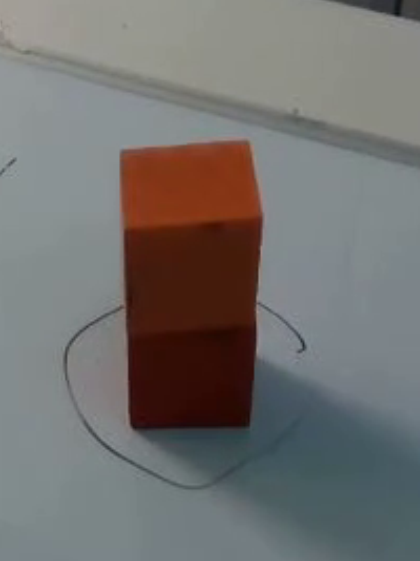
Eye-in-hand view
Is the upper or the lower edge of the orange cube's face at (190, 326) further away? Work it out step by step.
Normal (right, down, forward): (0.08, 0.61, -0.79)
Result: Lower
